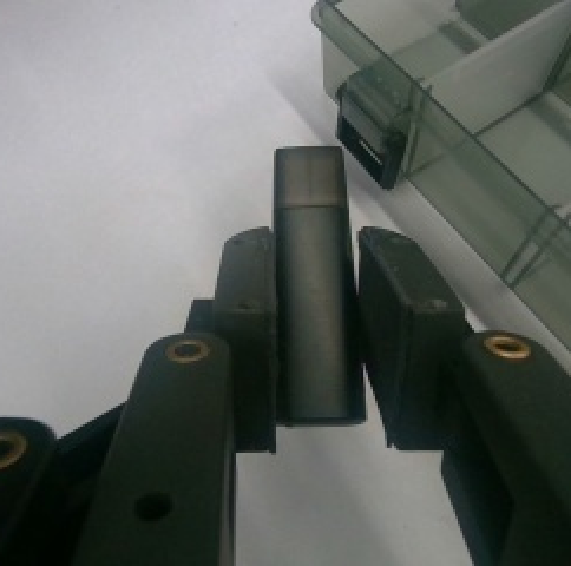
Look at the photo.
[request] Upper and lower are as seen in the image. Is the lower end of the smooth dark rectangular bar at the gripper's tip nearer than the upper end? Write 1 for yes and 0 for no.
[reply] 1
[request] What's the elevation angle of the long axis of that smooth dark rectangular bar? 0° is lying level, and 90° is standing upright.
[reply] 1 deg
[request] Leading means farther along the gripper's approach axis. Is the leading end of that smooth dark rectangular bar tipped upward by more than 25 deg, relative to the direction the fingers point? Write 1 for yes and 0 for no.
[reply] 1
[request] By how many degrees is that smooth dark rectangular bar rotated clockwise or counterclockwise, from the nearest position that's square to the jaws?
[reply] Counterclockwise by 1 deg
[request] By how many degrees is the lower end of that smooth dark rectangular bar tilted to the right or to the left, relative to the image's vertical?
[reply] To the right by 2 deg
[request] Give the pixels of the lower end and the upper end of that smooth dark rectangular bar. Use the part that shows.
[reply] (x=320, y=426) and (x=309, y=145)
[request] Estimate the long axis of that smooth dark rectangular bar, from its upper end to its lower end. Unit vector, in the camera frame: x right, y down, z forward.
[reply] [0.02, 0.93, -0.38]
